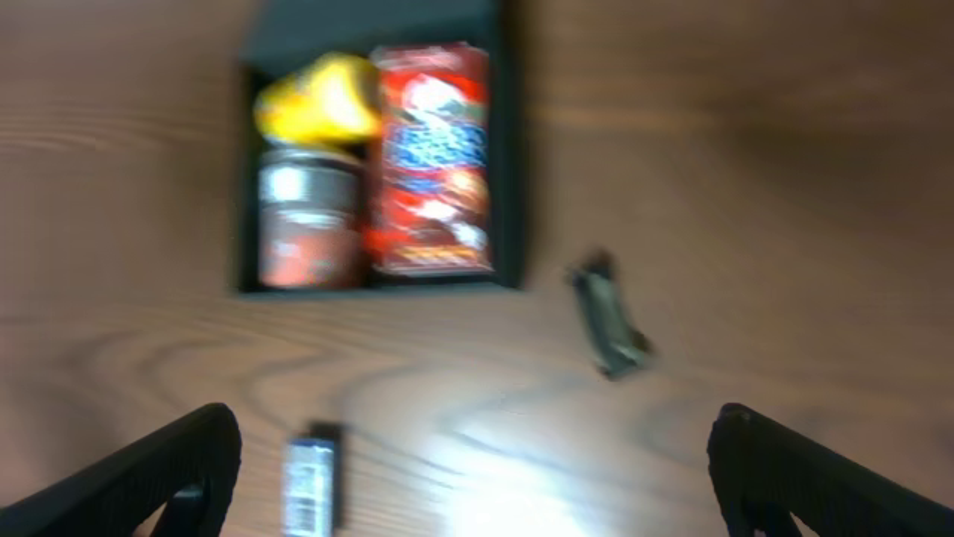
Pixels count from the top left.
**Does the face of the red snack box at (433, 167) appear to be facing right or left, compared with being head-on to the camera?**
left

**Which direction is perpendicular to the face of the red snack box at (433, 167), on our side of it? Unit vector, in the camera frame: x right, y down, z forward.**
(-0.16, -0.06, -0.99)

